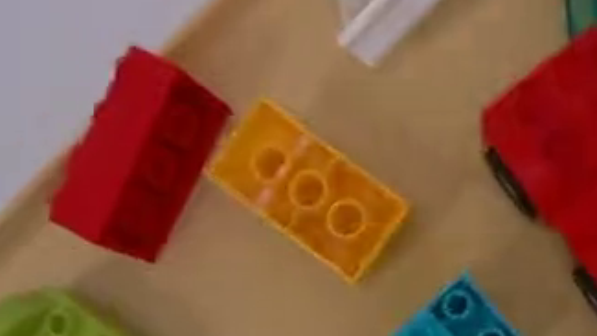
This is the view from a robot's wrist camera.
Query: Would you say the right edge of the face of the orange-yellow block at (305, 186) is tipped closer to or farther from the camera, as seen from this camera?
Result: closer
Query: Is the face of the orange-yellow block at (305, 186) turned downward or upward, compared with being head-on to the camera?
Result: up
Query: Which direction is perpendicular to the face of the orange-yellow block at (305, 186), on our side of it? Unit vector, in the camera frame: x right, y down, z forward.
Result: x=-0.41, y=-0.27, z=-0.87
